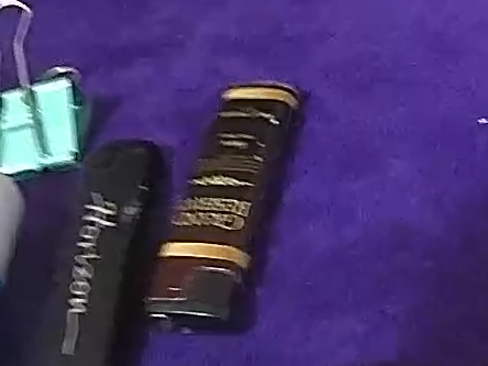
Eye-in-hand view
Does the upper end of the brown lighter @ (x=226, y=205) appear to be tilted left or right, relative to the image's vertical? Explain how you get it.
Ends: upper (x=273, y=80); lower (x=187, y=334)
Result: Right
